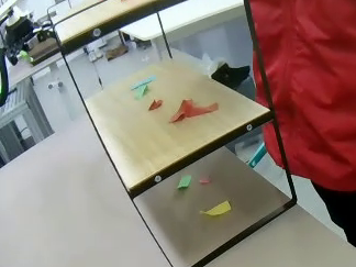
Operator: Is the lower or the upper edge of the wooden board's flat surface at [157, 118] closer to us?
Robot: Lower.
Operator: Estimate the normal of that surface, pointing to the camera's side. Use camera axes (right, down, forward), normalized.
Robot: (-0.34, -0.83, -0.44)
